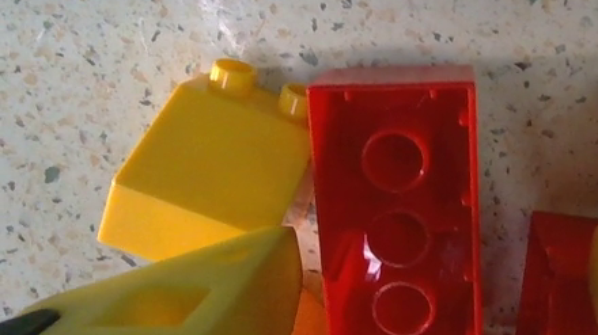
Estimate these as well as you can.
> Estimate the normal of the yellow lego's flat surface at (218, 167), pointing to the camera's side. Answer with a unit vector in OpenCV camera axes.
x=0.03, y=-0.38, z=-0.92
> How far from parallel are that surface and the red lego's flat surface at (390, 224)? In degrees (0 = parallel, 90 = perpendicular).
46 deg
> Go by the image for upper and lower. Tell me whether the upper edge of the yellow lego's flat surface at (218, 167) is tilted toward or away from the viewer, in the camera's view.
Away
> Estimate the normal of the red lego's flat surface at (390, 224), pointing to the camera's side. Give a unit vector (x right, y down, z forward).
x=-0.21, y=0.36, z=-0.91
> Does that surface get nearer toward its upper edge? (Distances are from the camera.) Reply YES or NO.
YES
